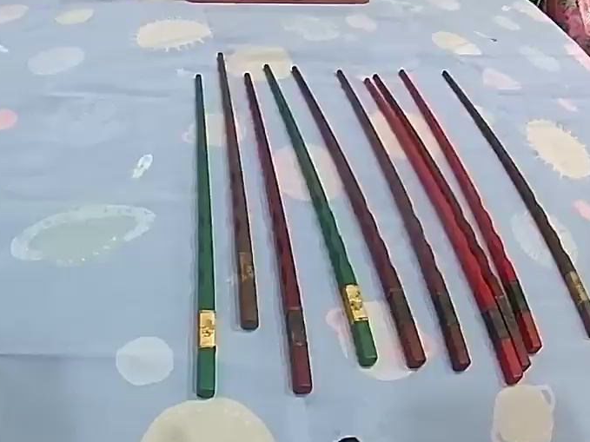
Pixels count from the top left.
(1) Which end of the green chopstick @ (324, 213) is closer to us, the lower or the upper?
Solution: Lower
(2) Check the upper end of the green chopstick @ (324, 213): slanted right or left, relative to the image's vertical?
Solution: Left
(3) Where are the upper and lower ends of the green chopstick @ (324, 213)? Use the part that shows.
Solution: (264, 64) and (370, 366)
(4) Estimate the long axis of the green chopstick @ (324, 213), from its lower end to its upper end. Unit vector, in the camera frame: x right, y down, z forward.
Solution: [-0.21, -0.71, 0.67]
